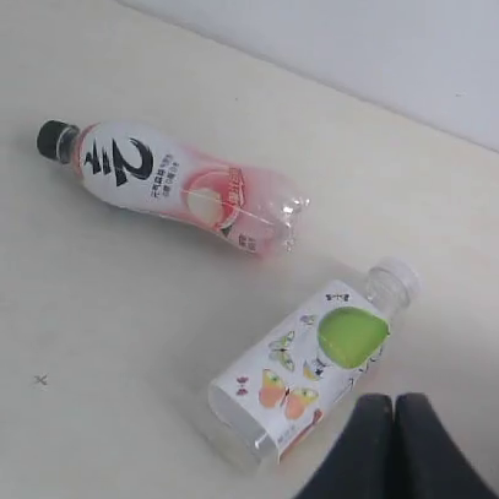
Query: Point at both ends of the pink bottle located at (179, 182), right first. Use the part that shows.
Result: (299, 226) and (40, 130)
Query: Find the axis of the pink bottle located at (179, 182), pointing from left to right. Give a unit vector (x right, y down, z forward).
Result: [0.91, 0.34, -0.22]
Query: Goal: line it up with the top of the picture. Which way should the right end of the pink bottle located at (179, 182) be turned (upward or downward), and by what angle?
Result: turn it up by 20 degrees
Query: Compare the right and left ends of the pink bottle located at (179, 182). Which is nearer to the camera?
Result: right
